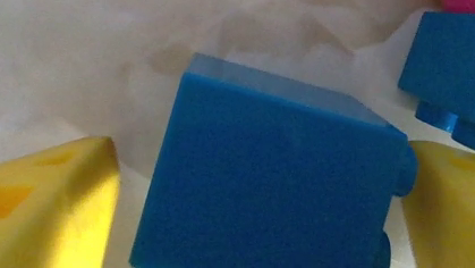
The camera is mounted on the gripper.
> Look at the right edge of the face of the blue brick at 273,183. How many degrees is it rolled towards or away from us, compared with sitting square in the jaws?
Away from us by 3 deg.
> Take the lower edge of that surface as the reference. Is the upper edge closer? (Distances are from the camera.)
Yes.
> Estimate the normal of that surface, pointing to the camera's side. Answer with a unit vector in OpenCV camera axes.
[0.00, 0.27, -0.96]
